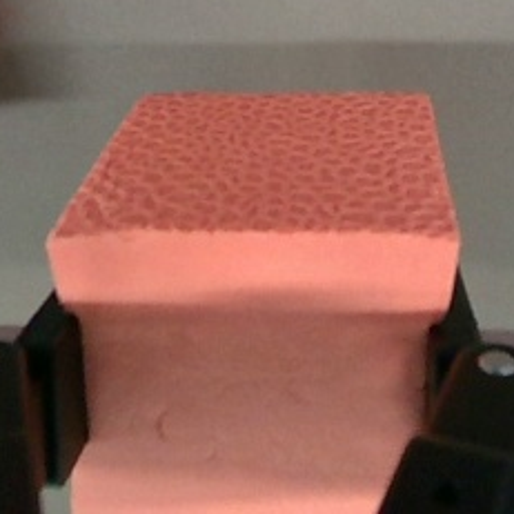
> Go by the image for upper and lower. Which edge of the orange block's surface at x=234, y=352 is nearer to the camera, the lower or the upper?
The upper edge
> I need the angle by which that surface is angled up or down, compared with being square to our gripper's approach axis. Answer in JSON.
{"direction": "down", "degrees": 10}
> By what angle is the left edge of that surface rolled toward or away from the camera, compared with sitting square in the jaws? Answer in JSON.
{"direction": "away", "degrees": 1}
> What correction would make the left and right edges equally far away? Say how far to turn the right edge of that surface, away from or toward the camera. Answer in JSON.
{"turn": "away", "degrees": 7}
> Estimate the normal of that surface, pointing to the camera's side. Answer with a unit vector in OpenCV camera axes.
(-0.07, 0.54, -0.84)
